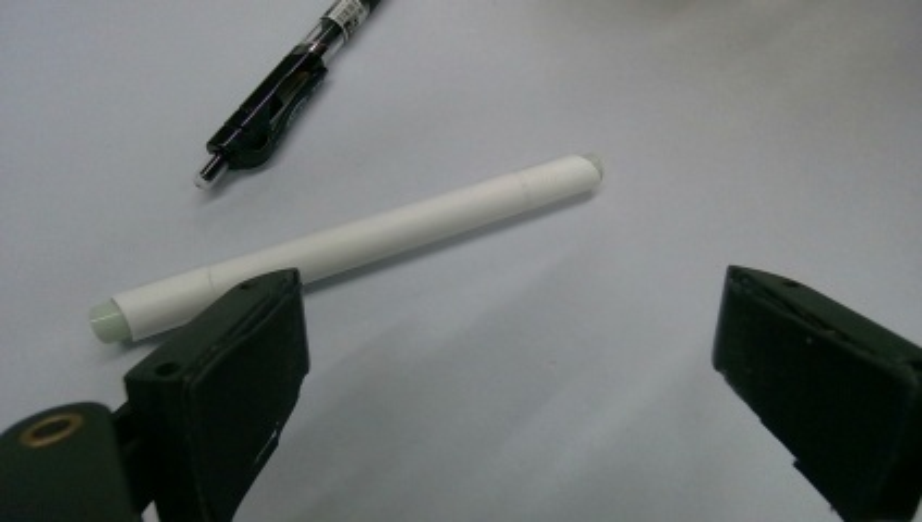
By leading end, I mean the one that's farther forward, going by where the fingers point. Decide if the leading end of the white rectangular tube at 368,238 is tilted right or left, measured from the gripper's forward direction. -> right
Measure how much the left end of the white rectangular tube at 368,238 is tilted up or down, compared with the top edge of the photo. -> 17° down
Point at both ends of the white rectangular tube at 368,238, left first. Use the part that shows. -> 90,321 and 601,168
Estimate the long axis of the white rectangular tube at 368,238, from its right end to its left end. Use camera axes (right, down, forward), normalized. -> (-0.92, 0.30, -0.25)
